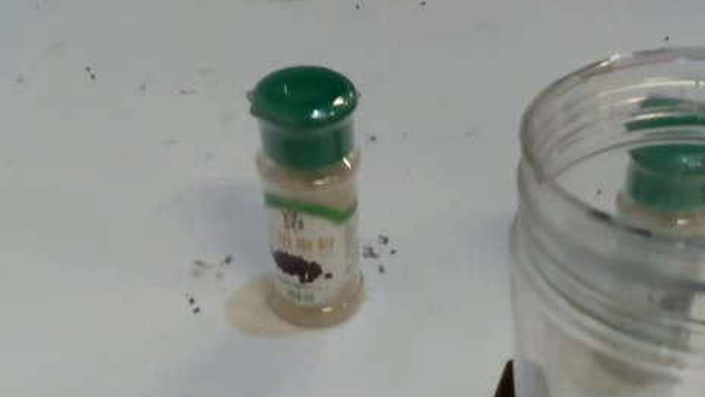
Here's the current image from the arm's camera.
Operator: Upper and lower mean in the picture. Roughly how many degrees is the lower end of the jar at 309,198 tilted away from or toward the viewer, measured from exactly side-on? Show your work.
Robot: Ends: lower 315,326; upper 303,67
Axis, upper to lower (right, down, forward): (0.00, 0.81, 0.59)
Result: Away from the viewer by 37°.
